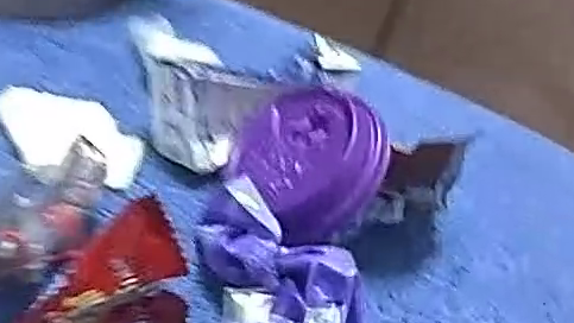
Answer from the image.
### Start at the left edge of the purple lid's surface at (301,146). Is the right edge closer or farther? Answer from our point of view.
Closer.

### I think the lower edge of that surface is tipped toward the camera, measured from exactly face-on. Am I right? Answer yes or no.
Yes.

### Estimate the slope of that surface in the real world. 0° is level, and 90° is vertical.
49 degrees.

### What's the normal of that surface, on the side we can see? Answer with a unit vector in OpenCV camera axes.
(-0.47, -0.59, -0.65)

